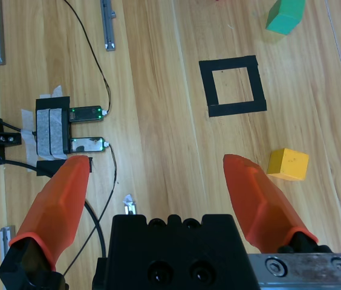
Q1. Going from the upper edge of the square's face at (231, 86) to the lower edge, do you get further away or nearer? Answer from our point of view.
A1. Nearer.

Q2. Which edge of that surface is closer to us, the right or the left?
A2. The left edge.

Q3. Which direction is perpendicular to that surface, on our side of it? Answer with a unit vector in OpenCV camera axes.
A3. [0.12, -0.15, -0.98]

